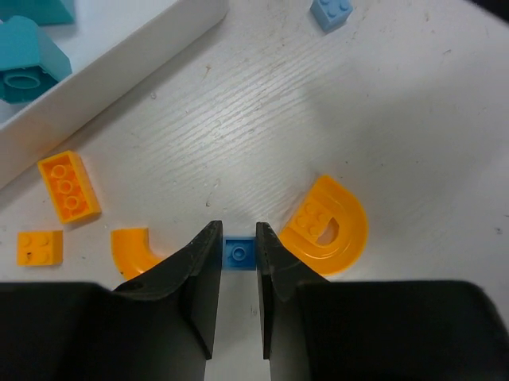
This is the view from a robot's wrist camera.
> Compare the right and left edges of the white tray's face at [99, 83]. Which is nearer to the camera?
left
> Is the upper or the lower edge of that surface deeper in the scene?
lower
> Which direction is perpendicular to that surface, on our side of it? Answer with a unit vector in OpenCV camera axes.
(0.65, 0.76, 0.01)
